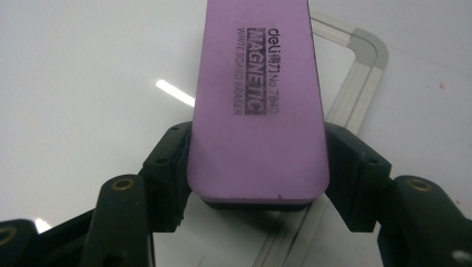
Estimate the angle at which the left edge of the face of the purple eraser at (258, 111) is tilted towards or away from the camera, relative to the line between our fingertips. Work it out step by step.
Normal (right, down, forward): x=-0.06, y=-0.37, z=-0.93
Line between the fingertips: x=1.00, y=0.01, z=0.01
Result: 4 degrees away from the camera
